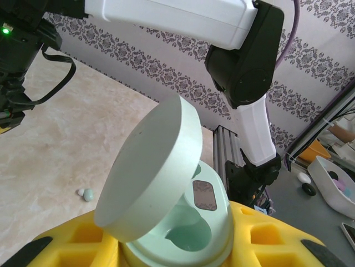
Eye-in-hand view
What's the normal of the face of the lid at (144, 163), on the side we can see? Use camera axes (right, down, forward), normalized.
(-0.70, -0.60, -0.39)
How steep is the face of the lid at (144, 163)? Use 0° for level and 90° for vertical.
71°
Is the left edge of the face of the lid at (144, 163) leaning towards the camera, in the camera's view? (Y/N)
N
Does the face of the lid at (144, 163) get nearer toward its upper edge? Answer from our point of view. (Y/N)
N
